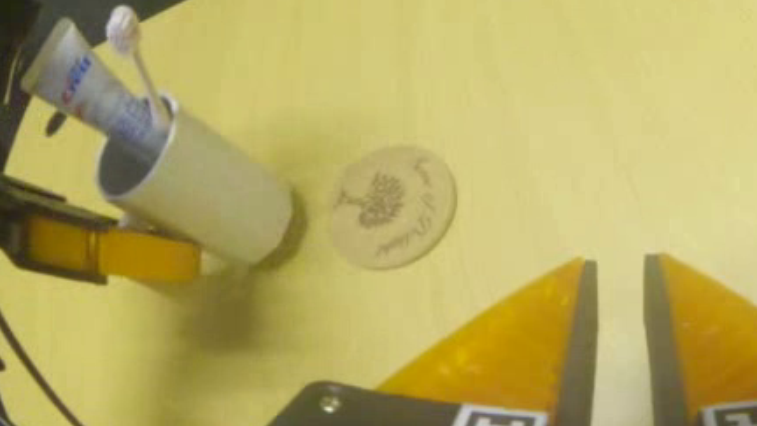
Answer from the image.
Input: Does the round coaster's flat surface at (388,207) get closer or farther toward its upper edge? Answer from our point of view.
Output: farther
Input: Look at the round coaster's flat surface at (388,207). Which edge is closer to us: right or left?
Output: the right edge
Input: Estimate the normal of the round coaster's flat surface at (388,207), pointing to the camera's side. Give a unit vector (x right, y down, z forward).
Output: [-0.50, -0.41, -0.76]
